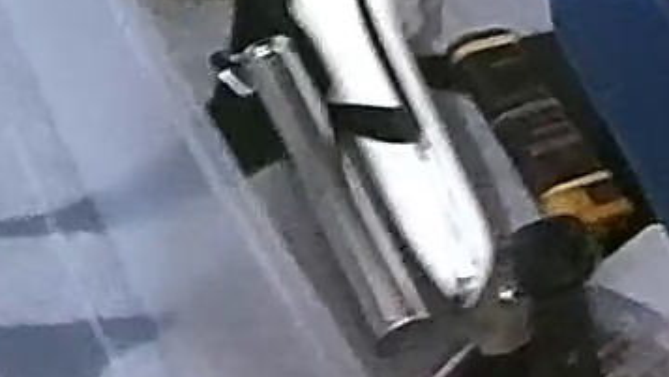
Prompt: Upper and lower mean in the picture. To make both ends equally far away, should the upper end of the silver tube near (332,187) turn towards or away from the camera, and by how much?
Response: Turn it 28 degrees towards the camera.

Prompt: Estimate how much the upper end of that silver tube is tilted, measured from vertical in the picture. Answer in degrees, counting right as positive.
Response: -27

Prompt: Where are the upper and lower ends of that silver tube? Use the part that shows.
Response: (258,39) and (406,333)

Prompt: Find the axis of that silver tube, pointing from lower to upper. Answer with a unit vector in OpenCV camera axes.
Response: x=-0.40, y=-0.80, z=0.46

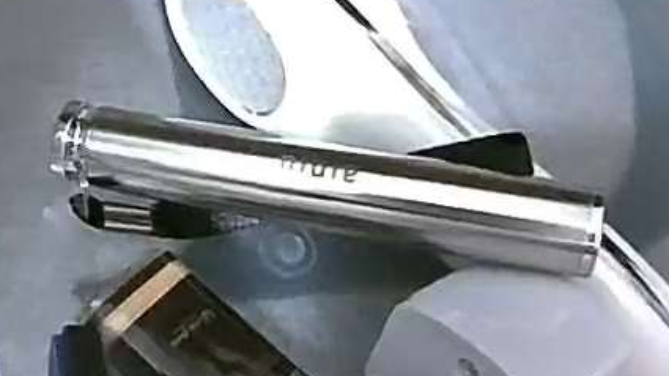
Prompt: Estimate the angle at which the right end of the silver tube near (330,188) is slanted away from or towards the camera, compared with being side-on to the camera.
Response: 4 degrees towards.

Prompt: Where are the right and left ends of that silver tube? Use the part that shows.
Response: (603,236) and (55,138)

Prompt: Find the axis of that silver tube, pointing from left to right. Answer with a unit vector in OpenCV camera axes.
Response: x=0.98, y=0.18, z=-0.06

